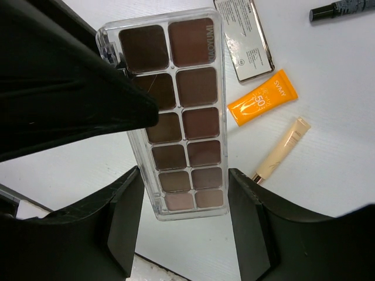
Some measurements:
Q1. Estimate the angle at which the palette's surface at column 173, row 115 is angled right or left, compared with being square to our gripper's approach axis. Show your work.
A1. Normal (right, down, forward): (-0.01, 0.59, -0.81)
Fingers: (0.00, -0.76, 0.65)
Result: 0 deg

